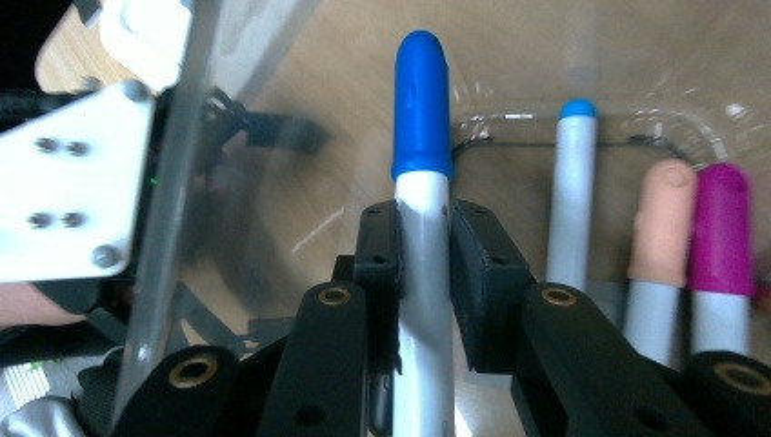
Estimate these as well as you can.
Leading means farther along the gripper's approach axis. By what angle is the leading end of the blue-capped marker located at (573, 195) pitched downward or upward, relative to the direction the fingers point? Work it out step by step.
Ends: upper (580, 99); lower (565, 288)
Axis, lower to upper (right, down, forward): [0.19, -0.96, 0.22]
Fingers: [-0.01, -0.31, 0.95]
Result: Up by 59 degrees.
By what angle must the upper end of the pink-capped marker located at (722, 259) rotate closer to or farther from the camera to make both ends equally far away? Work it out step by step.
Ends: upper (724, 164); lower (720, 357)
Axis, lower to upper (right, down, forward): [0.10, -0.99, 0.09]
Result: Turn it closer to the camera by 4 degrees.
